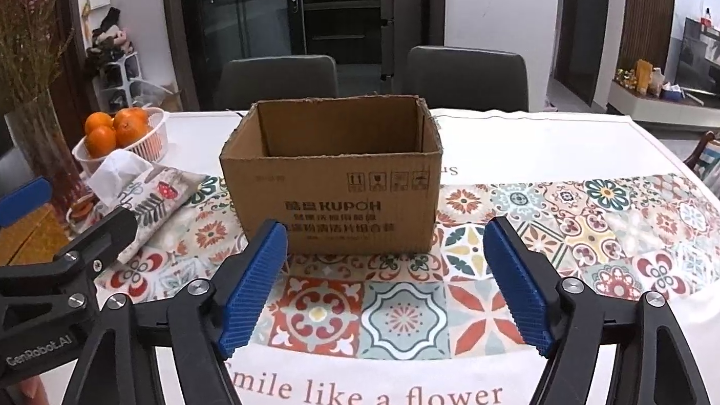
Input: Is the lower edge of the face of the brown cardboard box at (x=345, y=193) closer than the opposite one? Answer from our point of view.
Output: No
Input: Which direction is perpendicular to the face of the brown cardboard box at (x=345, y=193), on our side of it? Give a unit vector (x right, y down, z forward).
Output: [-0.03, 0.67, -0.74]
